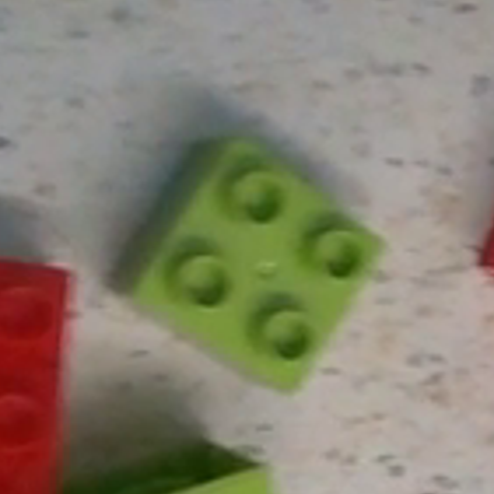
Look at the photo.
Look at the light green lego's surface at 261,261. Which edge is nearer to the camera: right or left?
The left edge

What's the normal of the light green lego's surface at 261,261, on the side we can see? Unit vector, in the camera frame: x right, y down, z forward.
(0.30, -0.01, -0.95)

